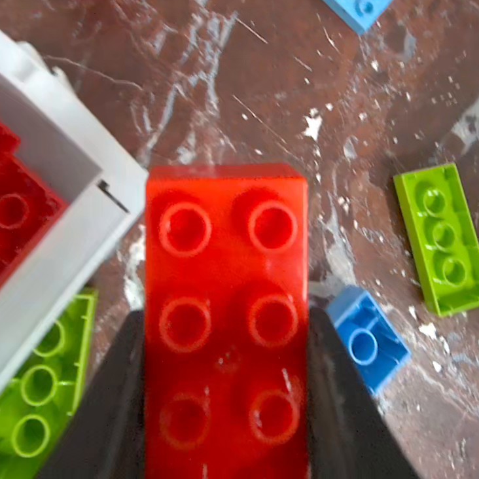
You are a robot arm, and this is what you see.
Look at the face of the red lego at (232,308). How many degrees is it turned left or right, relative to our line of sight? 5° right
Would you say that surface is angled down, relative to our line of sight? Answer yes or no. yes
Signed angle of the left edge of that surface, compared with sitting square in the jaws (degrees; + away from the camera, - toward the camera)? -3
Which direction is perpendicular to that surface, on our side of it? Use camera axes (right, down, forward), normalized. x=0.09, y=0.24, z=-0.97
